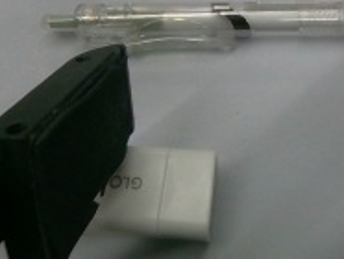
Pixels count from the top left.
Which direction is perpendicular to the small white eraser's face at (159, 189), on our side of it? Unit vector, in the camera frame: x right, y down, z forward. x=-0.14, y=-0.29, z=-0.95
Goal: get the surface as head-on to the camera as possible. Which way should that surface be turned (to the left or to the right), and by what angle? turn it 10° right
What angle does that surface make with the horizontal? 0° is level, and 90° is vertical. 1°
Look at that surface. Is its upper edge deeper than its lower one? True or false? true
